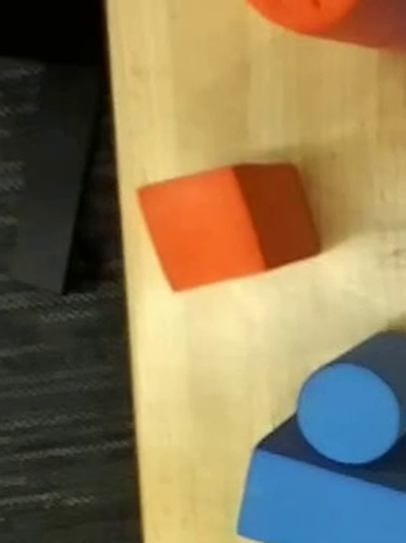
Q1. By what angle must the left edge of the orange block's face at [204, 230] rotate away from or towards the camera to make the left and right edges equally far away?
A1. turn it towards the camera by 21°

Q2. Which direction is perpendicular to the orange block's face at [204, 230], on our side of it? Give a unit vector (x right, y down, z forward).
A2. x=-0.36, y=0.12, z=-0.92

